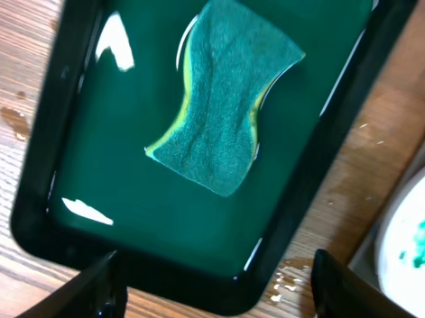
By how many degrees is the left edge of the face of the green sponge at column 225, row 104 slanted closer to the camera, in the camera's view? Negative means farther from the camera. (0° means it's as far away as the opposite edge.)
3
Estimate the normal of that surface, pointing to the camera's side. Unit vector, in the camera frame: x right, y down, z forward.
x=0.02, y=0.30, z=-0.95
